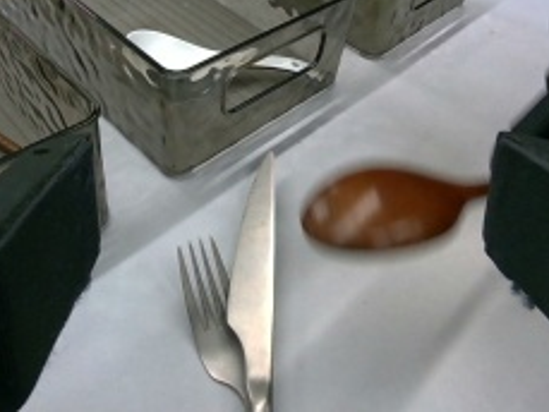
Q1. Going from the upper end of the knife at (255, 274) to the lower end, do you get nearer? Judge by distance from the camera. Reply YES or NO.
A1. YES

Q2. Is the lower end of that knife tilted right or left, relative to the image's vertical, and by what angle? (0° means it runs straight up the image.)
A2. 2 deg left

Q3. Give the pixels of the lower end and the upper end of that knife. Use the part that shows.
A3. (249, 410) and (261, 154)

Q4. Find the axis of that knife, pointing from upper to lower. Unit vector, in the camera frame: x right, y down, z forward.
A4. (-0.02, 0.85, -0.53)

